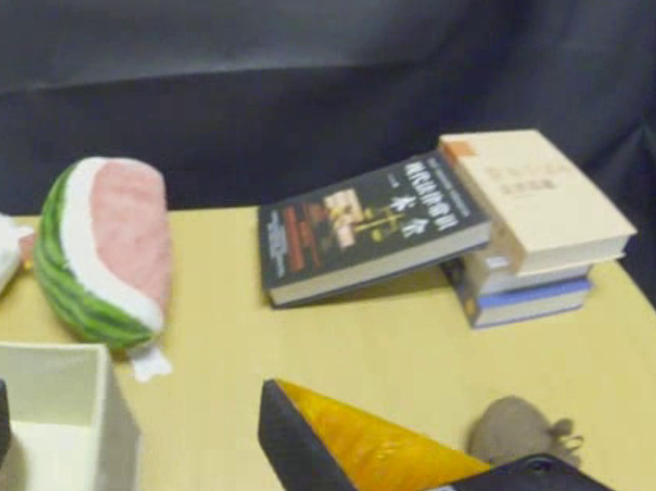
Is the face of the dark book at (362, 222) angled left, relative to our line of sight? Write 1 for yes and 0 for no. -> 1
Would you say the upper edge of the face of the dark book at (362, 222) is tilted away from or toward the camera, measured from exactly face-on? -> Away
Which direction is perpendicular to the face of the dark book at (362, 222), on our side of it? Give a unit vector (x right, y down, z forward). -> x=-0.27, y=-0.67, z=-0.69
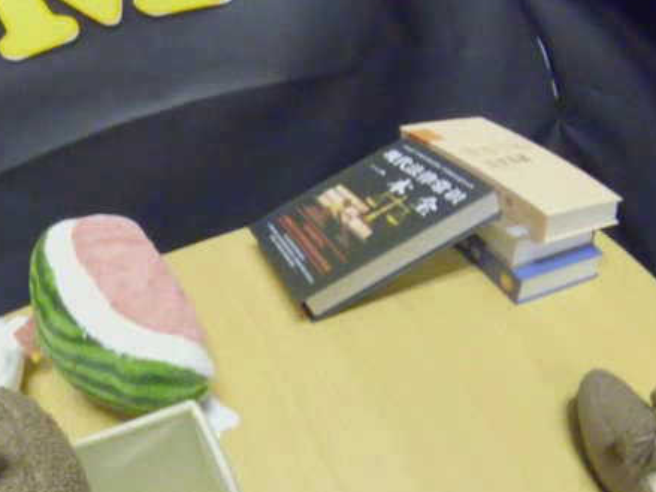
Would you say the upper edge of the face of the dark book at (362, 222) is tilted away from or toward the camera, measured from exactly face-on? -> Away
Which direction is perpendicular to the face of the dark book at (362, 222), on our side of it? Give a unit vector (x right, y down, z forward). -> x=-0.36, y=-0.65, z=-0.67
